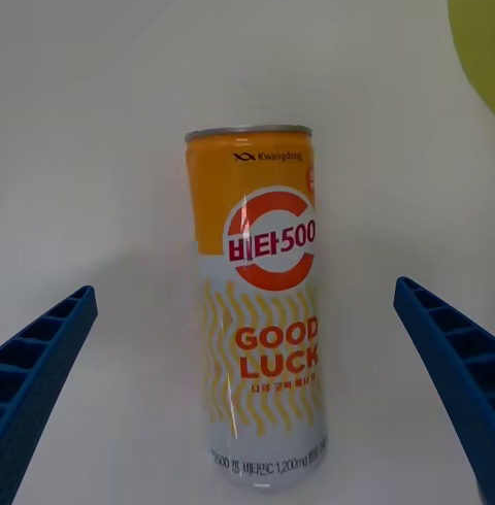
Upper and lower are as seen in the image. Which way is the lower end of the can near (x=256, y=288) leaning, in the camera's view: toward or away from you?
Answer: away
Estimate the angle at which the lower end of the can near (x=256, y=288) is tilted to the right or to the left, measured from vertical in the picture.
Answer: right by 1°
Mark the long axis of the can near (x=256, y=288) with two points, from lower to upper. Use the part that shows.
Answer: (x=260, y=489) and (x=253, y=125)
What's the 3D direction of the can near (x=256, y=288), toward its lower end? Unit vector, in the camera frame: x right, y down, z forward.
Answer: x=0.02, y=0.98, z=0.20
